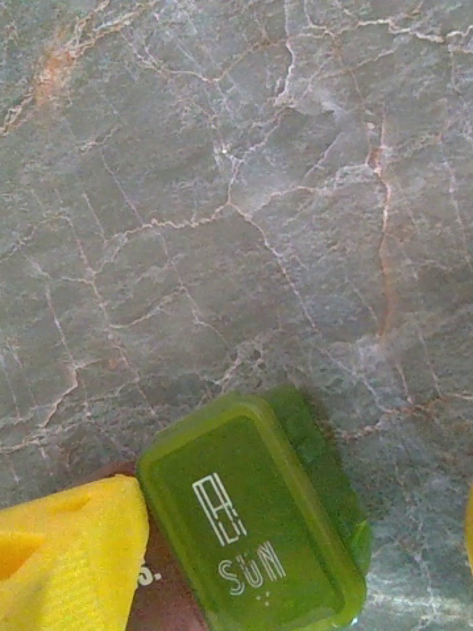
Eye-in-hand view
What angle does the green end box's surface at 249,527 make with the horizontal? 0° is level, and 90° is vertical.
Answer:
5 deg
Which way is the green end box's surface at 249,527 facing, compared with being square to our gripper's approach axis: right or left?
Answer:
left
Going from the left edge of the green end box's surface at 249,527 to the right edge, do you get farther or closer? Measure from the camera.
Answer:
closer
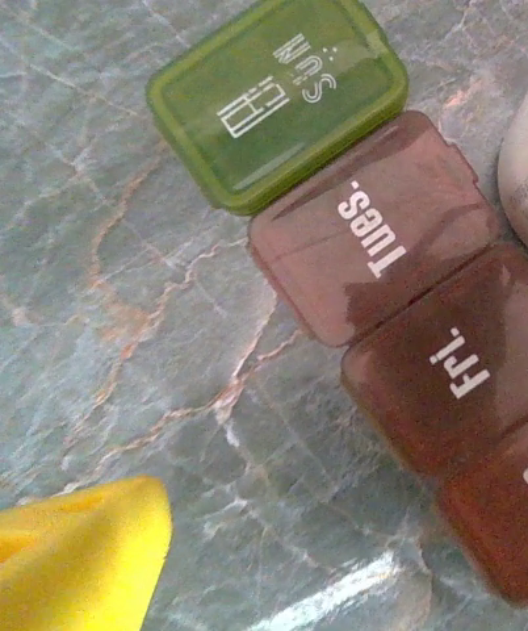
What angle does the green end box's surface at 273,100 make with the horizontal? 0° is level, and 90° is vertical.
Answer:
1 deg
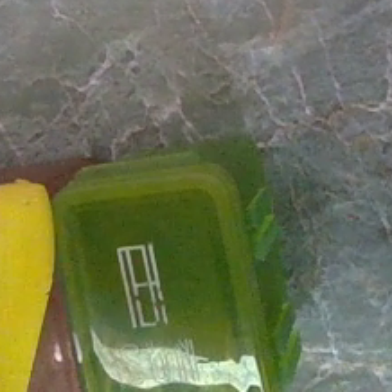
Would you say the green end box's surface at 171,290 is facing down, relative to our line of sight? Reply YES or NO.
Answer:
YES
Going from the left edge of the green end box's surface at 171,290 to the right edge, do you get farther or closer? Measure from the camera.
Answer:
closer
